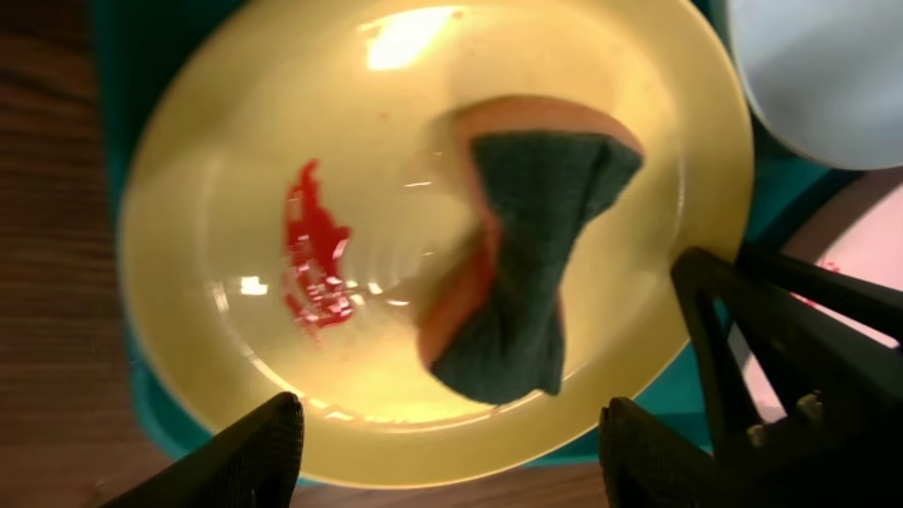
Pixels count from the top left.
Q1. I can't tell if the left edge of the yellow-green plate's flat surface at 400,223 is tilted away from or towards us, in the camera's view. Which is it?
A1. towards

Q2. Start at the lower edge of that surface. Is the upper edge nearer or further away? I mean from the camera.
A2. nearer

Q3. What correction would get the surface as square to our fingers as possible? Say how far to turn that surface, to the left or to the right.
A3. turn it 15° left

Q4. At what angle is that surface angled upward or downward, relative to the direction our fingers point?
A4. 5° down

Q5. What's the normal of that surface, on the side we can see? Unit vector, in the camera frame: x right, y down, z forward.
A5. [0.25, 0.50, -0.83]

